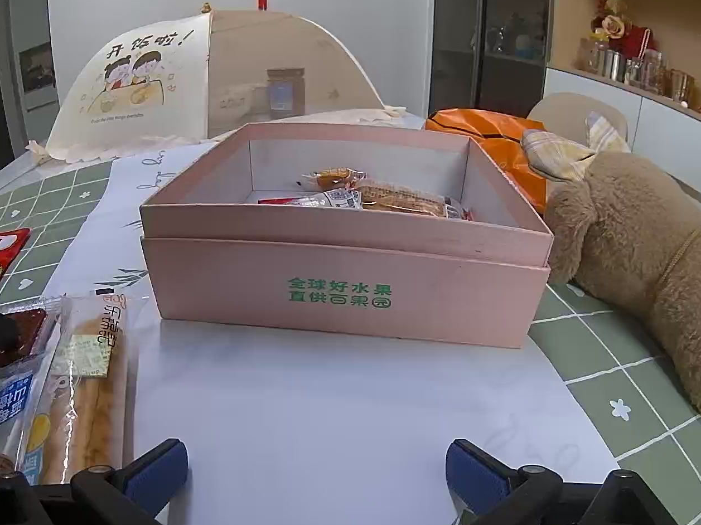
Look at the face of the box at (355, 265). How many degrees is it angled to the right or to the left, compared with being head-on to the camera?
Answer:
left by 3°
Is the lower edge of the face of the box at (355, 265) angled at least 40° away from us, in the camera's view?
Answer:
no
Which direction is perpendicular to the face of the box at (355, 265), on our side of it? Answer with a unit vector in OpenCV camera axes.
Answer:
(-0.06, 0.45, -0.89)
